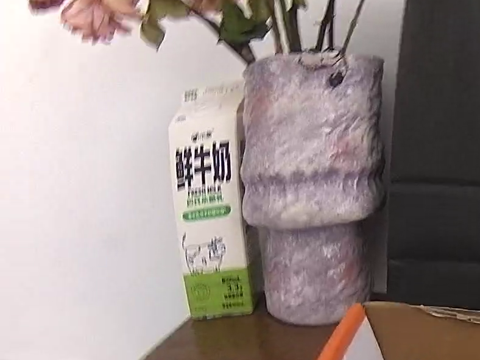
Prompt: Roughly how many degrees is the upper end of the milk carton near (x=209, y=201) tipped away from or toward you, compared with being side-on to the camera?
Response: 5° toward

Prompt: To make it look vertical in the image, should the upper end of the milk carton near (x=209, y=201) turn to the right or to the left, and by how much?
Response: Turn it 5° right

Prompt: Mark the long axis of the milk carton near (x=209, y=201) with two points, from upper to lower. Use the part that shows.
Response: (x=204, y=83) and (x=225, y=318)

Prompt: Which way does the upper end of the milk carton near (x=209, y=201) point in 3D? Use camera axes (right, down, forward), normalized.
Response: x=-0.11, y=-0.99, z=-0.05

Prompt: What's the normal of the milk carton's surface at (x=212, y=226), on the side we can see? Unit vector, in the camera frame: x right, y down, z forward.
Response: x=-0.25, y=0.09, z=-0.96

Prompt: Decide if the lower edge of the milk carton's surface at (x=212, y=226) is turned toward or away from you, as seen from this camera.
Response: Away

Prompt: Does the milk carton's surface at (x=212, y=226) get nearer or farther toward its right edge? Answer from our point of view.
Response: Nearer

